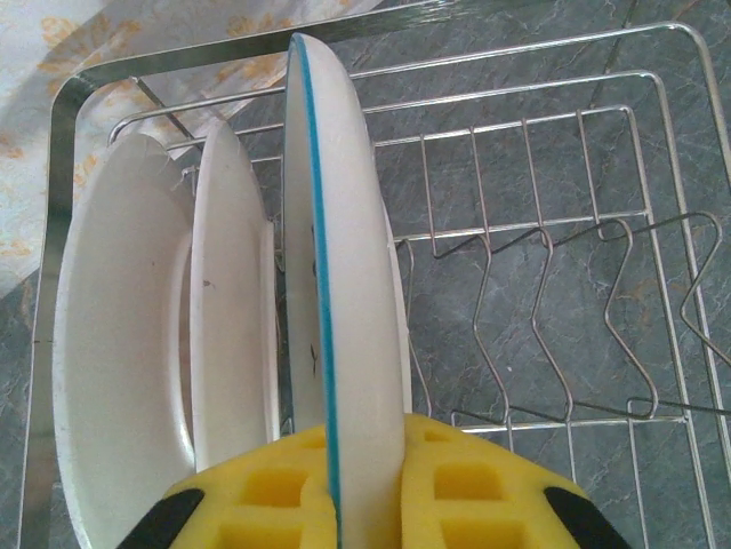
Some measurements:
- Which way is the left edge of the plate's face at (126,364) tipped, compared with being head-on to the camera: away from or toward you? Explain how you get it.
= Normal (right, down, forward): (0.96, -0.10, -0.26)
Result: toward
